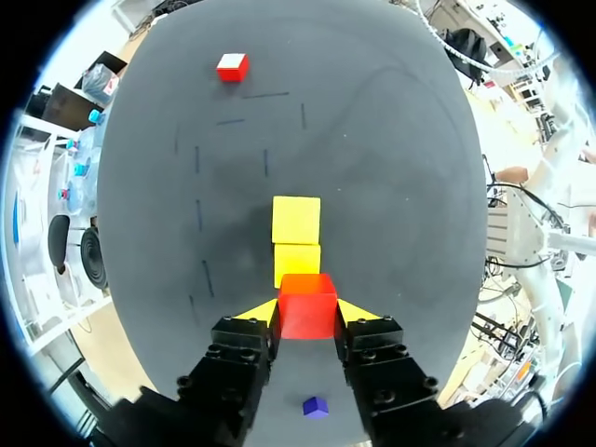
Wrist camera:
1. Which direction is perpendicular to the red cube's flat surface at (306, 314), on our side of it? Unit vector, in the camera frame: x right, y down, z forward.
x=-0.04, y=0.14, z=-0.99
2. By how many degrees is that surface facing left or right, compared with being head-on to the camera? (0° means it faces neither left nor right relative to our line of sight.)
0°
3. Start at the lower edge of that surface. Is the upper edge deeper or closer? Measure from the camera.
closer
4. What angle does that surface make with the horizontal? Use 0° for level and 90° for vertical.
8°
